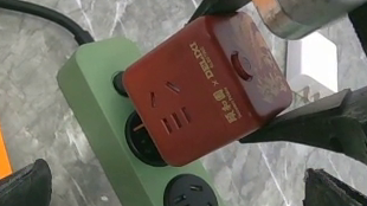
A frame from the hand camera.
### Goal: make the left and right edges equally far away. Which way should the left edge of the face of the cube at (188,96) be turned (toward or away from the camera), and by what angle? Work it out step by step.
Normal (right, down, forward): x=-0.50, y=0.21, z=-0.84
Result: turn it toward the camera by 30 deg

